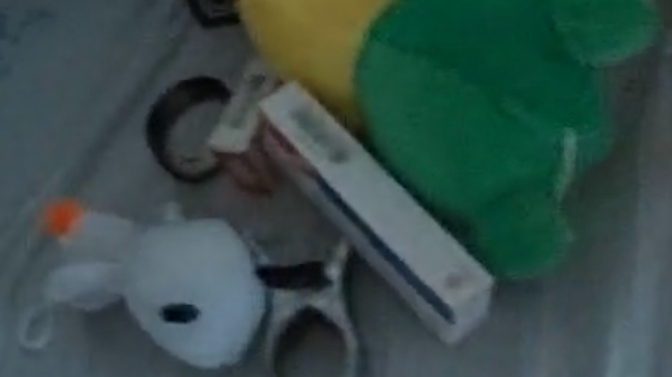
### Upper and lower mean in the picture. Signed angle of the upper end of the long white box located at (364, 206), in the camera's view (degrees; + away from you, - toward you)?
24

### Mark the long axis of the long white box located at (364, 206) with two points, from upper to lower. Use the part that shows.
(250, 86) and (481, 323)

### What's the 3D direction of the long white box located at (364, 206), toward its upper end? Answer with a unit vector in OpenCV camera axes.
x=-0.63, y=-0.65, z=0.43

